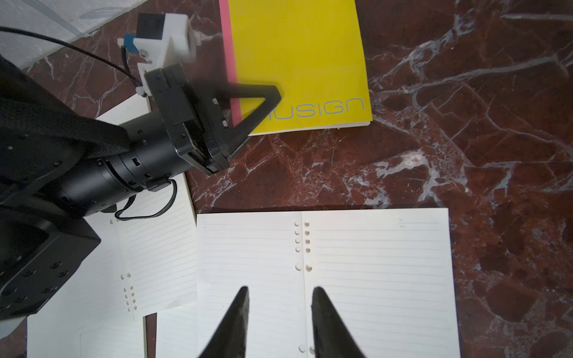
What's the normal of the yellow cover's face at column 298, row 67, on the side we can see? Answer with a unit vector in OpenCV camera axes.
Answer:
(0.06, -0.08, -0.99)
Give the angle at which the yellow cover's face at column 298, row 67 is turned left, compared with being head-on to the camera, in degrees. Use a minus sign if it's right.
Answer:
-8
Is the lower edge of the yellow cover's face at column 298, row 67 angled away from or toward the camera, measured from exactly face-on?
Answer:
Toward
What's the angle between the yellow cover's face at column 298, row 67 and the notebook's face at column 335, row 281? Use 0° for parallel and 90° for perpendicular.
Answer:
19 degrees
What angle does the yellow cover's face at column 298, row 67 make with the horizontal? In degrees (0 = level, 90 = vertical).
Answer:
19 degrees
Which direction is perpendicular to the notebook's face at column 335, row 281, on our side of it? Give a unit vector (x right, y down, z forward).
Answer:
(-0.27, -0.06, -0.96)
